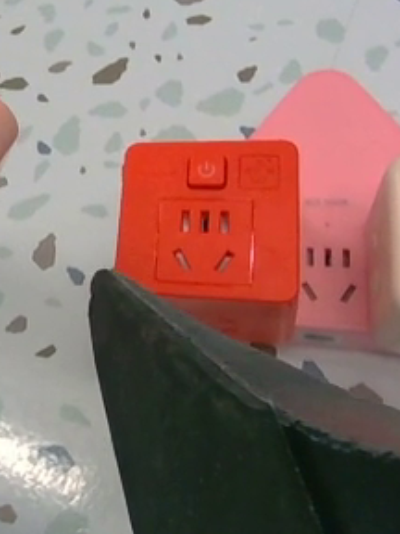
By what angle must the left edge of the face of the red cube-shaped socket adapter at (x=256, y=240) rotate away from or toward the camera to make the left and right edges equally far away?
Turn it toward the camera by 1 degree
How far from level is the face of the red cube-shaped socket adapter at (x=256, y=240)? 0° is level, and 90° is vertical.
11 degrees
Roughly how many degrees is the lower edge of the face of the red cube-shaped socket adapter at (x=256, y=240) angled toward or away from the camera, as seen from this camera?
Toward the camera by 20 degrees
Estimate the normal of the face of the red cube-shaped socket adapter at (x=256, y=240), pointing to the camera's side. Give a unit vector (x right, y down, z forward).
[-0.07, -0.32, -0.95]
